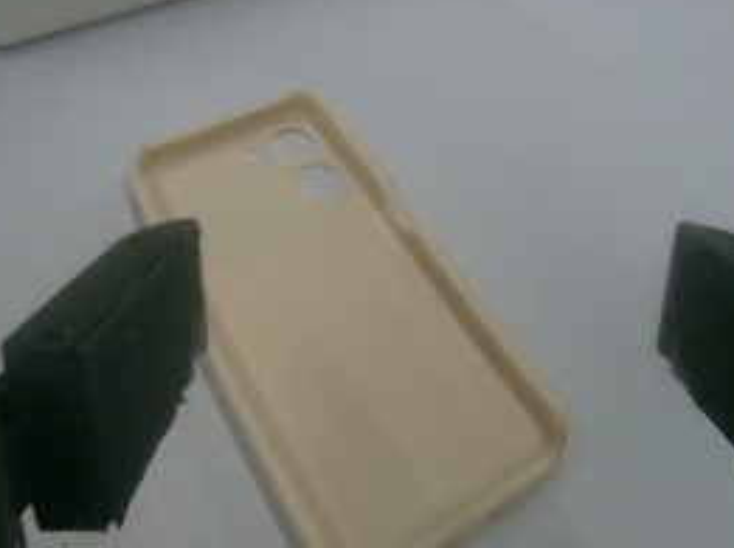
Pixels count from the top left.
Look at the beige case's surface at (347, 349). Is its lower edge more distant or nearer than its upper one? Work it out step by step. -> Normal (right, down, forward): x=0.05, y=-0.50, z=-0.87
Result: Nearer.
